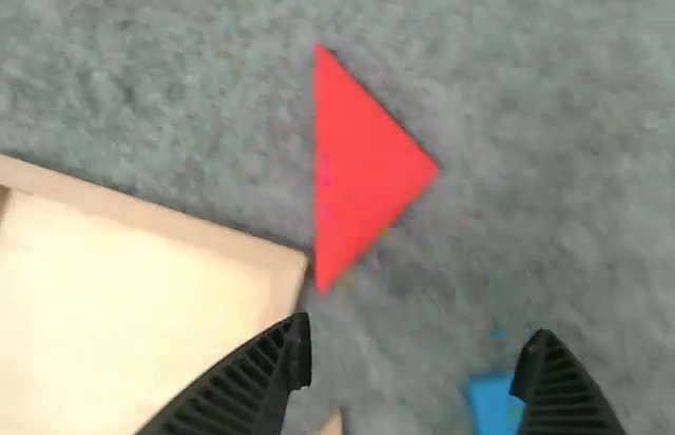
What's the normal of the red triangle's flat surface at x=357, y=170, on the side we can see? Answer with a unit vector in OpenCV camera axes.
[0.11, -0.14, -0.98]
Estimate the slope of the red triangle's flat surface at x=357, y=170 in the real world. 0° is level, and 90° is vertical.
1 degree
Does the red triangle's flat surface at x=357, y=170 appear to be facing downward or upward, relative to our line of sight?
Up
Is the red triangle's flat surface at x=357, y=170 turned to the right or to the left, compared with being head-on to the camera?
Right
